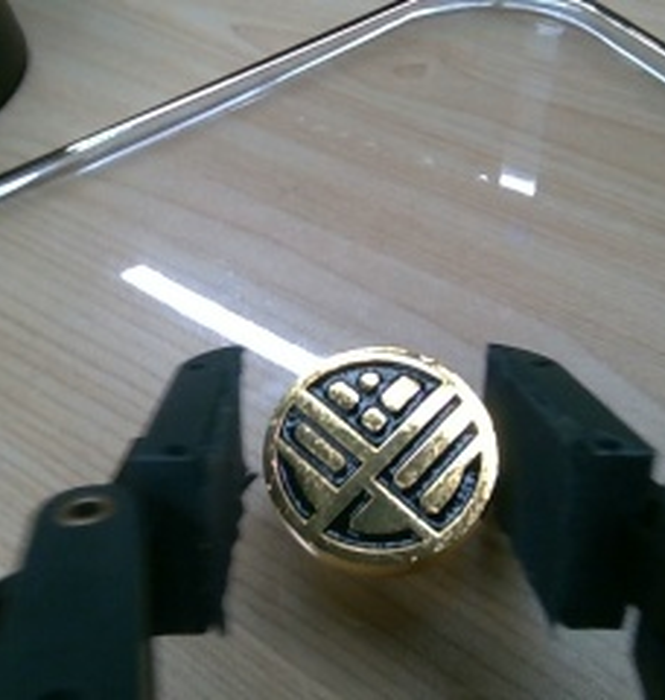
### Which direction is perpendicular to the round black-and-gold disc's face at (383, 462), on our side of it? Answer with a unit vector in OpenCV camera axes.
(-0.15, -0.33, -0.93)

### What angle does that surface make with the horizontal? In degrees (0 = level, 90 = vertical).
13°

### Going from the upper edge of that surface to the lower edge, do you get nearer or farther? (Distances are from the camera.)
nearer

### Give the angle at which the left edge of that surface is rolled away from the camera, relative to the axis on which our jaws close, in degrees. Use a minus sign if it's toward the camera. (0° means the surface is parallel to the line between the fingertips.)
11

